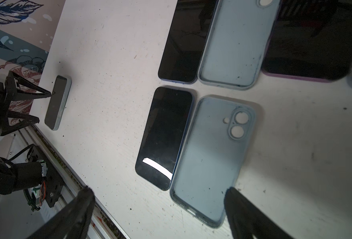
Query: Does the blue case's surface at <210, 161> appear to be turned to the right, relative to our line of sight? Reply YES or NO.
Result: NO
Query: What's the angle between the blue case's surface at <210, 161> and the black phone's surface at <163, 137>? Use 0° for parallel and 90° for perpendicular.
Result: 1 degree
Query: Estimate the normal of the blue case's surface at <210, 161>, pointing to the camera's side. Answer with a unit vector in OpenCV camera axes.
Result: (-0.37, -0.13, -0.92)
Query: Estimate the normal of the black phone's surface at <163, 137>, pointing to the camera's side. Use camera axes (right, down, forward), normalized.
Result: (-0.39, -0.11, -0.92)
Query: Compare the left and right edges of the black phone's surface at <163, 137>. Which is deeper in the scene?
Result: the left edge
